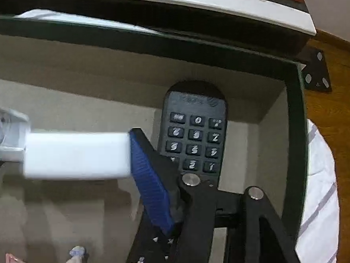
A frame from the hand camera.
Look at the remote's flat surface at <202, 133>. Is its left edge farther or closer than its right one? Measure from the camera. closer
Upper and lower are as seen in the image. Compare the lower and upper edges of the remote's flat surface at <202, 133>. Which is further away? the upper edge
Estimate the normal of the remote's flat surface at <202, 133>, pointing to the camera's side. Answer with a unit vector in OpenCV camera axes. (0.22, -0.22, -0.95)
